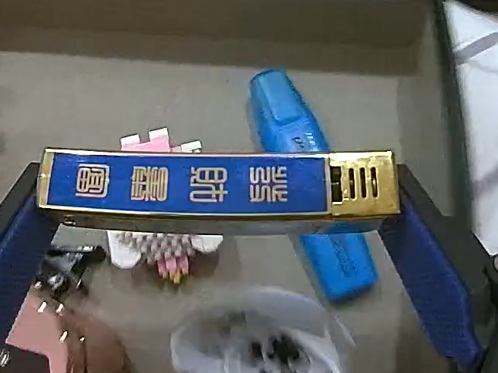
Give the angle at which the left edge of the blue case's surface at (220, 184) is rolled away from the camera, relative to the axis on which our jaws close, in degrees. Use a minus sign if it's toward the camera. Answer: 1
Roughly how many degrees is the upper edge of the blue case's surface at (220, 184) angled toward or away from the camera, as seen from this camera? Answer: away from the camera by 16 deg
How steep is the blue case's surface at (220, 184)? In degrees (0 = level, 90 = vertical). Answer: 8 deg
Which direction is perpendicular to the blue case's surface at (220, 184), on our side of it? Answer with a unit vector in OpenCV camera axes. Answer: (0.04, -0.28, -0.96)
